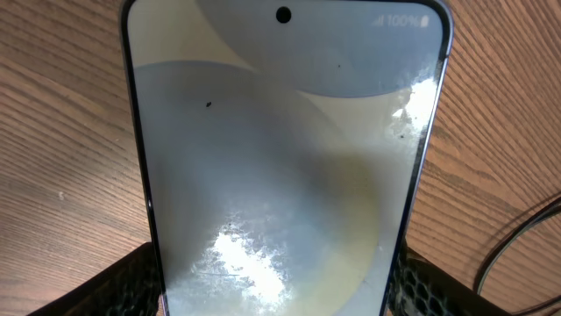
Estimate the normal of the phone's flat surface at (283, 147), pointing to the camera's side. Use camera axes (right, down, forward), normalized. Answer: x=-0.04, y=0.32, z=-0.95
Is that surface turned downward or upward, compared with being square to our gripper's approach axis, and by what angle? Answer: Up by 7°
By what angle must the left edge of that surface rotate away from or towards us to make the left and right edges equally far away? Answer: Turn it towards us by 2°
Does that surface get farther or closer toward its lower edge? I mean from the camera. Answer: Farther
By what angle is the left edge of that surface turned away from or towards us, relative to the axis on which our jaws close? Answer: Away by 2°
